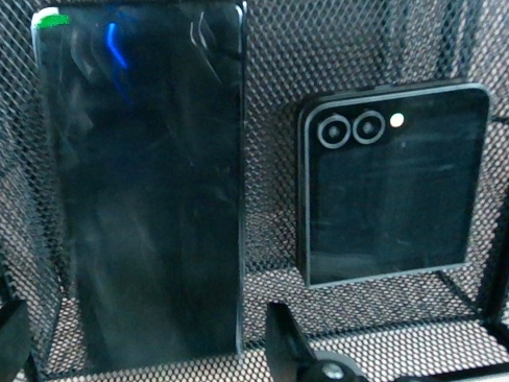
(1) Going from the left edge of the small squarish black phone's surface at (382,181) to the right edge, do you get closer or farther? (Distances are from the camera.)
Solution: Farther
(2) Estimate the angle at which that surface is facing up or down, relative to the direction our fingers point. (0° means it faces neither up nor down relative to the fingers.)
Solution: Down by 16°
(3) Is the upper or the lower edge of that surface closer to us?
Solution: The upper edge
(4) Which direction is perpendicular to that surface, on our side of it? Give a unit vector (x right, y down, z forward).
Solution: (0.21, 0.44, -0.87)
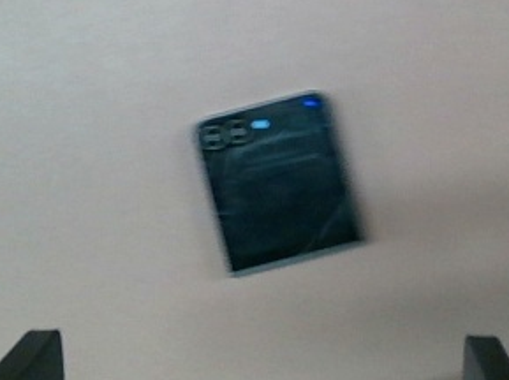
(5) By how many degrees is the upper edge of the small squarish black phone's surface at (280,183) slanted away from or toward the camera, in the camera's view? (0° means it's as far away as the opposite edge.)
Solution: Toward the camera by 8°
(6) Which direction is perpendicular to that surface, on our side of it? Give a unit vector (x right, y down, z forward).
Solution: (-0.10, 0.14, -0.99)
